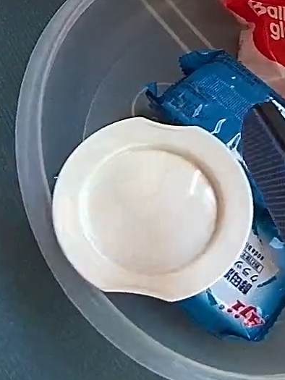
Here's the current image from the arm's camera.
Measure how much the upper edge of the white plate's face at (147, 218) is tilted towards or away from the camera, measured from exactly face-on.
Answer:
17 degrees away from the camera
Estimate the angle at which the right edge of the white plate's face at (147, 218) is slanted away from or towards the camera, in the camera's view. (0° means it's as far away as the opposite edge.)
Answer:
6 degrees away from the camera
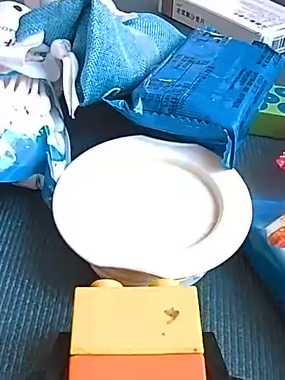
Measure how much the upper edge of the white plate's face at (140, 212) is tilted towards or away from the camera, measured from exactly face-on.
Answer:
43 degrees away from the camera
